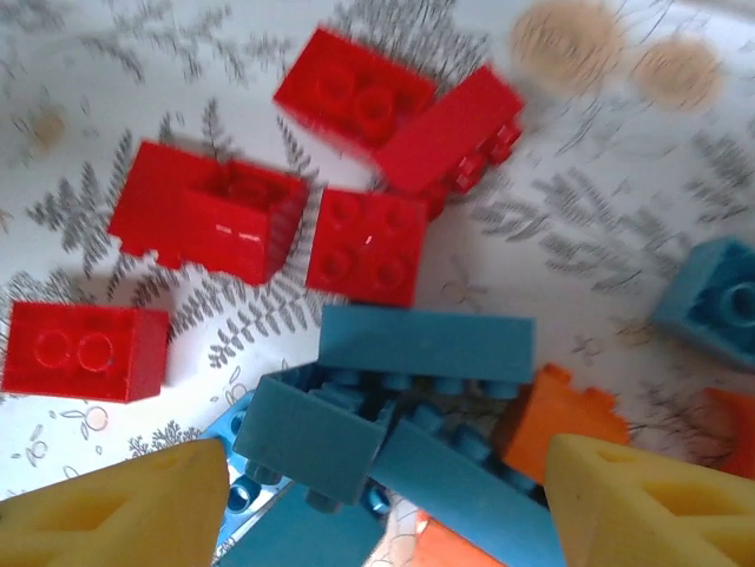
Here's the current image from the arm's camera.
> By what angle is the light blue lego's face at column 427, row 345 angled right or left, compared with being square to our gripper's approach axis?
6 deg left.
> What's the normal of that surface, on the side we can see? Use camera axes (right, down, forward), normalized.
(-0.10, -0.08, -0.99)
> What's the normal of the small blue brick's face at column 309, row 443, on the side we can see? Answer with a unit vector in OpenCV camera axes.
(-0.09, -0.13, -0.99)
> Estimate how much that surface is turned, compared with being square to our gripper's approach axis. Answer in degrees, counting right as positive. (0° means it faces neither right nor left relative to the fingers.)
-5
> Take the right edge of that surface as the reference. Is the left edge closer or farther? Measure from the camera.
Farther.
